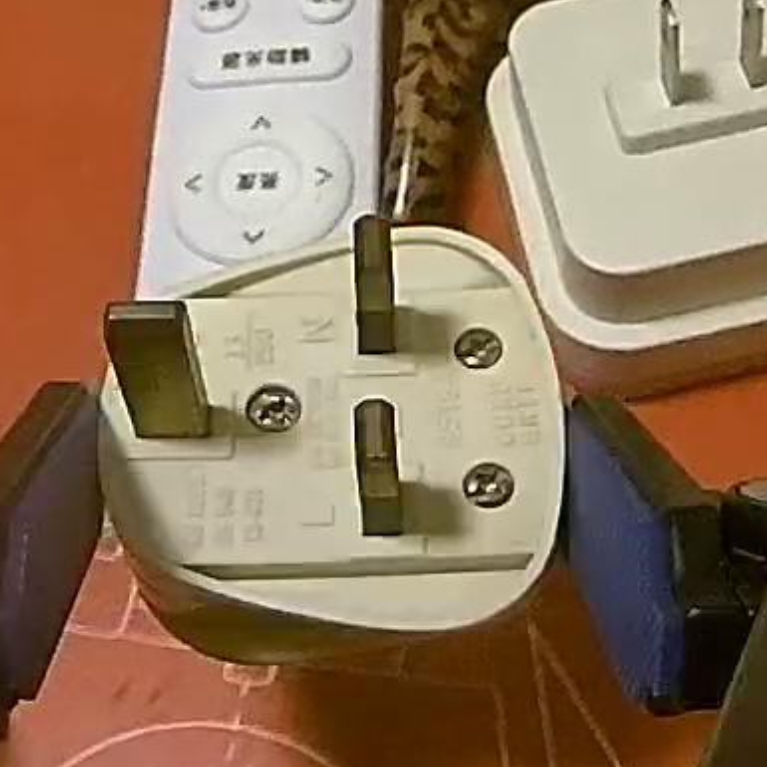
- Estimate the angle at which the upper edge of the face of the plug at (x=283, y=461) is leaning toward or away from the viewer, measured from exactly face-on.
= away by 26 deg
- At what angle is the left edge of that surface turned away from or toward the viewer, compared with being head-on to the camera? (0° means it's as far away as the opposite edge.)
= away by 6 deg
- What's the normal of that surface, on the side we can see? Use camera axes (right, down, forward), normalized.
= [-0.04, -0.48, -0.88]
